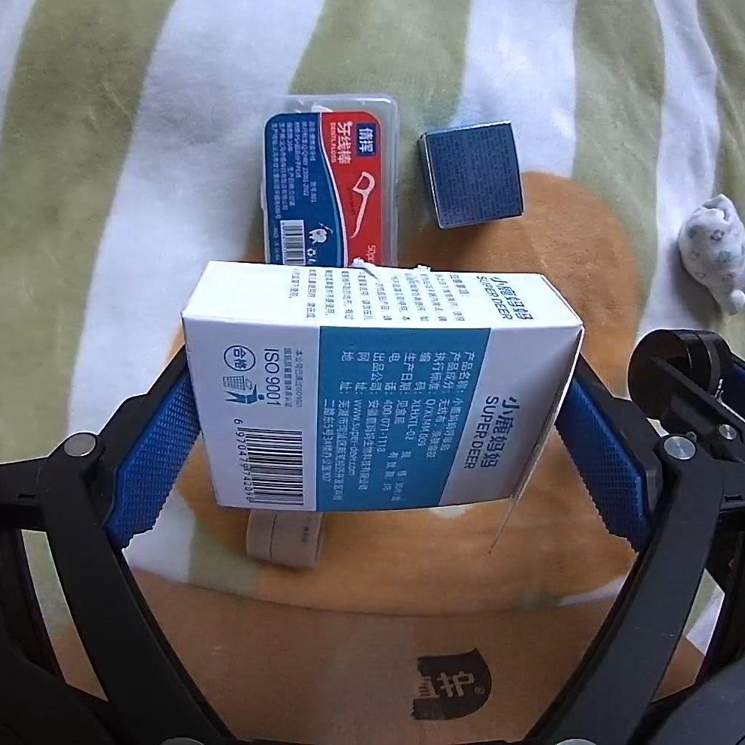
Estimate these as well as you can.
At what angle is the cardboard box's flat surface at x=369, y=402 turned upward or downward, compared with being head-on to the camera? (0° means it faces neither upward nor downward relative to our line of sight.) 41 degrees down
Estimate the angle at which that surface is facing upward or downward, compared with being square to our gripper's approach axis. 5 degrees down
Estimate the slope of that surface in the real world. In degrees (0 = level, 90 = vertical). 25 degrees
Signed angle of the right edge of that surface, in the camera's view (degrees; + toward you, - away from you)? -4
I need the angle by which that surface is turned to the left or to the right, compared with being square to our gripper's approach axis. 4 degrees right
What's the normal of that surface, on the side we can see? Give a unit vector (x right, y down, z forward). (0.06, 0.60, -0.80)
